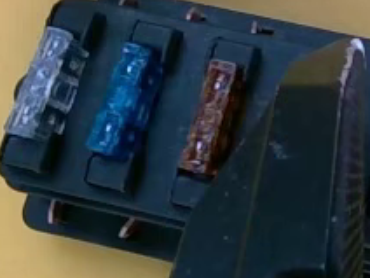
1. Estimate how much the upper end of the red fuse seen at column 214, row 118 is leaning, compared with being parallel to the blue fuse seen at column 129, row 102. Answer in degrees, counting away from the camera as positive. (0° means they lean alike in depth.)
0
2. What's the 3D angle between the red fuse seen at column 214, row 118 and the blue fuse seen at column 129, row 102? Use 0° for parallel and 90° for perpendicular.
3°
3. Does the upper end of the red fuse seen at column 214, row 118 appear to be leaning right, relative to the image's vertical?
yes
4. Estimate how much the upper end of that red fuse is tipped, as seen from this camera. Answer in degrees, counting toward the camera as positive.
-9
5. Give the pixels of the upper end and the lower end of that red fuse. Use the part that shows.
column 228, row 61 and column 200, row 176
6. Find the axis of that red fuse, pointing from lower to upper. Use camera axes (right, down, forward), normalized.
[0.23, -0.97, 0.12]
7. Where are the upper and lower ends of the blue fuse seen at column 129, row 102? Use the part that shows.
column 148, row 47 and column 109, row 158
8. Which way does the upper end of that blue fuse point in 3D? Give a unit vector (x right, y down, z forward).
[0.28, -0.95, 0.12]
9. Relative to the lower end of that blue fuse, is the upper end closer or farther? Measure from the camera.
farther
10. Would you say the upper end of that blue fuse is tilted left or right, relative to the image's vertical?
right
